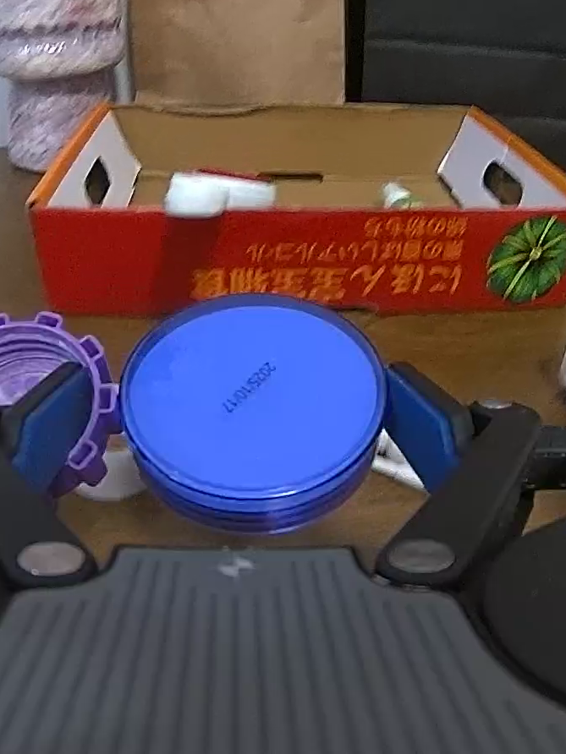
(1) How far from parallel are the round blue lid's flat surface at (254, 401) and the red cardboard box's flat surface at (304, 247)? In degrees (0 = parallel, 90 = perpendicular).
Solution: 81 degrees
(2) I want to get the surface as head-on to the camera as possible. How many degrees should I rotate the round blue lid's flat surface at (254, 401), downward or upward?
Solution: turn it downward by 36 degrees
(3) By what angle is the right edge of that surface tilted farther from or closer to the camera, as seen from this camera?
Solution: closer to the camera by 4 degrees
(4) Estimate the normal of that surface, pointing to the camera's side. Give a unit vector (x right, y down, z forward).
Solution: [-0.02, -0.62, -0.78]
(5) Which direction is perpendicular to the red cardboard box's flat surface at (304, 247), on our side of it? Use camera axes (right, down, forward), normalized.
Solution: [0.08, 0.67, -0.74]
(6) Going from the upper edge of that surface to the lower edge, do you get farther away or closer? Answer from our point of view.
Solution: farther away
